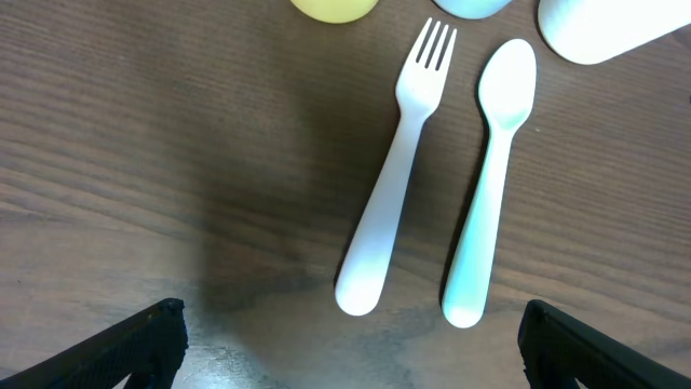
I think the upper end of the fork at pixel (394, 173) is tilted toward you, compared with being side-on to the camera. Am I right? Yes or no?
No.

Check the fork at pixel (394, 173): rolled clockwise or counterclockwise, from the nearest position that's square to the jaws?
CW.

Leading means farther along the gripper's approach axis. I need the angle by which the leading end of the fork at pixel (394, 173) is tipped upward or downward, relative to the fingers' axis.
51° up.

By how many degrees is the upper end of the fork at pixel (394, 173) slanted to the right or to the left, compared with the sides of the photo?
17° right.

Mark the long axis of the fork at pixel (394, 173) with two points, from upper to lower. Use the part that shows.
(441, 21) and (350, 314)

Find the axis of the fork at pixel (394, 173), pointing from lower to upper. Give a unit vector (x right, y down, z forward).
(0.31, -0.92, 0.22)

